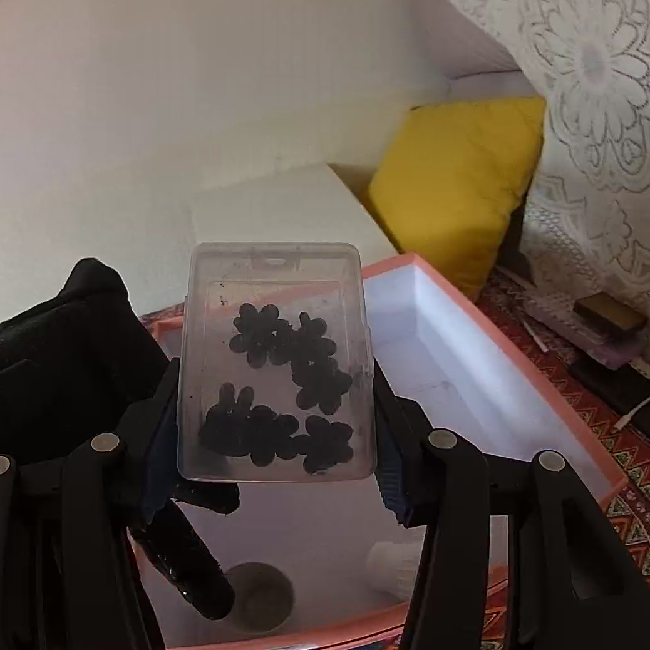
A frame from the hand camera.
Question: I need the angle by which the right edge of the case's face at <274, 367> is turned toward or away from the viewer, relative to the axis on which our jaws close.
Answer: toward by 2°

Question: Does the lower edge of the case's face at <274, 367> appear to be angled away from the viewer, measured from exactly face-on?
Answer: nope

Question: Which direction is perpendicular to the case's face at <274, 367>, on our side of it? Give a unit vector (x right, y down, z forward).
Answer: (0.09, -0.32, -0.94)

